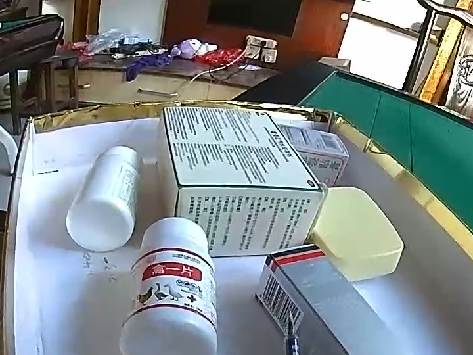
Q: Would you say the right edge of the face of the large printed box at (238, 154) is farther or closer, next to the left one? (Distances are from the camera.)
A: Farther.
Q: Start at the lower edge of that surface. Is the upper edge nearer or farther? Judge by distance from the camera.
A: Farther.
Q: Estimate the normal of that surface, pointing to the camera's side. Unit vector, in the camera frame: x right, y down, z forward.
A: x=0.18, y=-0.85, z=-0.50
